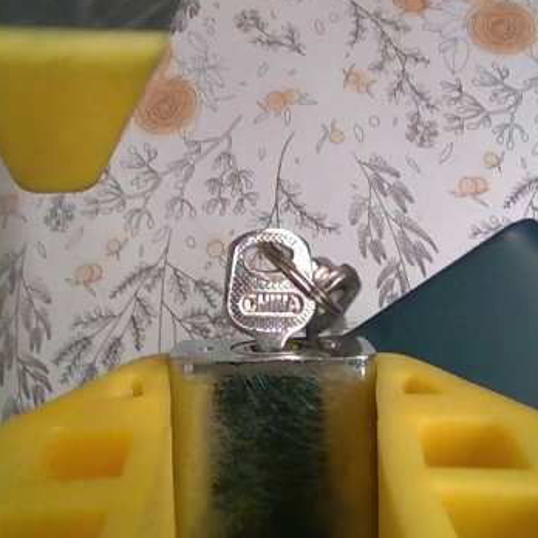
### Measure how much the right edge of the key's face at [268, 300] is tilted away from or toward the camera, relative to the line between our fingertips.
3° toward the camera

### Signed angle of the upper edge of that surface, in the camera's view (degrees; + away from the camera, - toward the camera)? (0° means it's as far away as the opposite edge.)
6

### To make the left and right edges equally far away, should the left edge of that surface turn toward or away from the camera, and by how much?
turn it 3° toward the camera

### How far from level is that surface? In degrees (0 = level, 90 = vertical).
10°

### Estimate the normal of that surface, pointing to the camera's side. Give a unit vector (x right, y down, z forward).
[-0.06, -0.16, -0.99]

